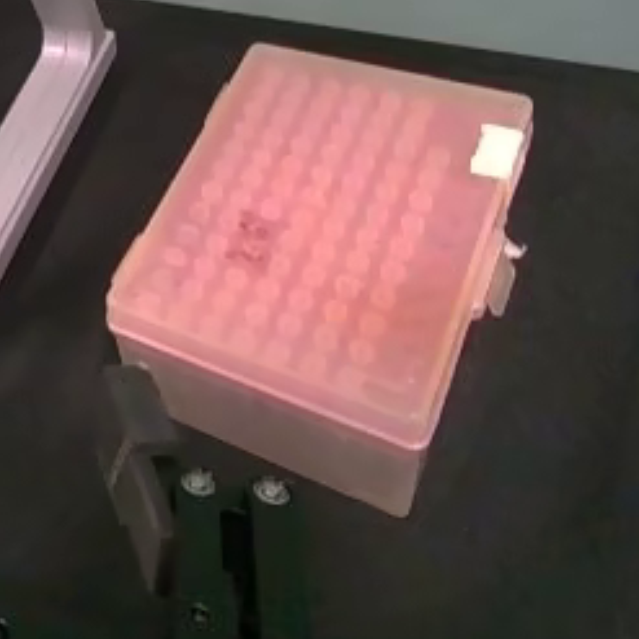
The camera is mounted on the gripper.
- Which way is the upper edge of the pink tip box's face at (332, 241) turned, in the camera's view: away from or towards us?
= Away from us
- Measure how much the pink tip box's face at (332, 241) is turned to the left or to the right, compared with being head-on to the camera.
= 4° to the right
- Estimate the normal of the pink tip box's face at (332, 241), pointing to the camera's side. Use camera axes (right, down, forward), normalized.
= x=0.05, y=-0.53, z=-0.85
